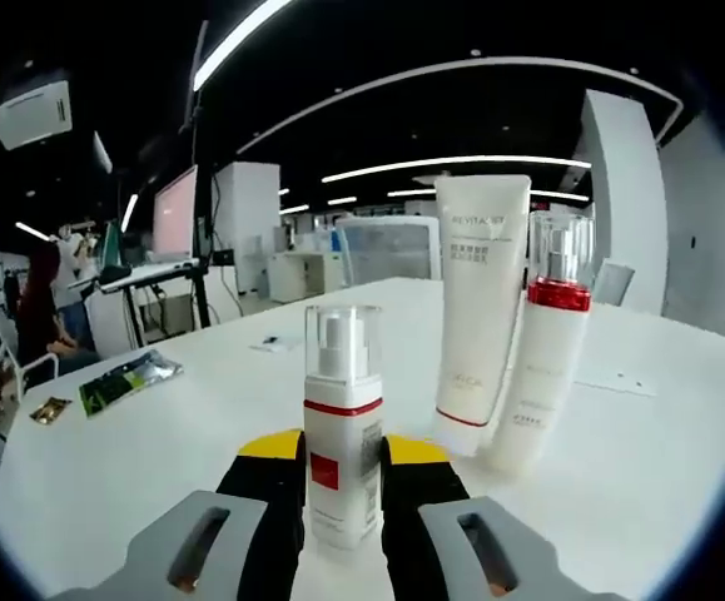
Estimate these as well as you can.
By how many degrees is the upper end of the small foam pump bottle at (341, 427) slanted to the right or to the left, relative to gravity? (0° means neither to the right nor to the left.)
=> To the right by 1 degree
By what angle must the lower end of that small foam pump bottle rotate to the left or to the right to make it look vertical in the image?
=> Turn it to the left by 2 degrees
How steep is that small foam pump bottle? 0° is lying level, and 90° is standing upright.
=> 72 degrees
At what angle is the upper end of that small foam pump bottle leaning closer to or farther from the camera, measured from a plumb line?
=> Farther from the camera by 18 degrees
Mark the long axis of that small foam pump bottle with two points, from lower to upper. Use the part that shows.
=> (346, 547) and (337, 304)
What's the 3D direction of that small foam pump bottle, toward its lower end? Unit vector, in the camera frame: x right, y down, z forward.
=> x=0.04, y=1.00, z=-0.09
